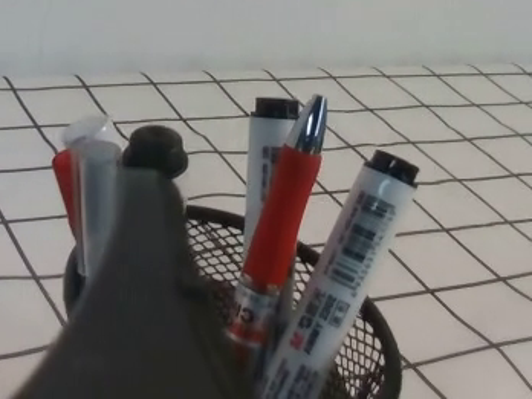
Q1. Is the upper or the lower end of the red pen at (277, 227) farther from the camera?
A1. Lower.

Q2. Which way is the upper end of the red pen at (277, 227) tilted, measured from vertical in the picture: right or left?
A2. Right.

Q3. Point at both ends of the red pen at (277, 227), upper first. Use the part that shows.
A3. (316, 94) and (238, 365)

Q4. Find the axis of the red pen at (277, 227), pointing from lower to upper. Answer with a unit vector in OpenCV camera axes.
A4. [0.28, -0.93, -0.22]

